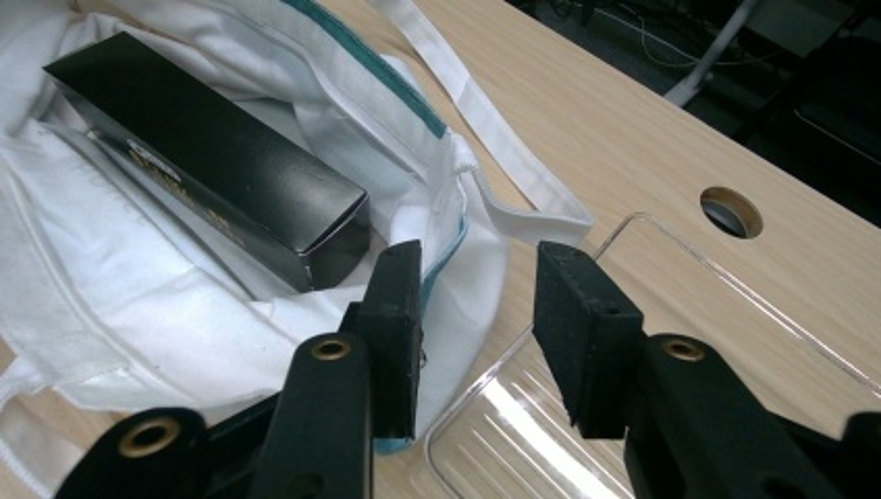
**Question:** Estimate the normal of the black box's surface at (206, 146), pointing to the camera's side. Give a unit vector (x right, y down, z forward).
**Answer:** x=0.12, y=-0.50, z=-0.86

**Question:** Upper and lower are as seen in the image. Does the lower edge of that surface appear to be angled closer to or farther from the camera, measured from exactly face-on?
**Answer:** Closer.

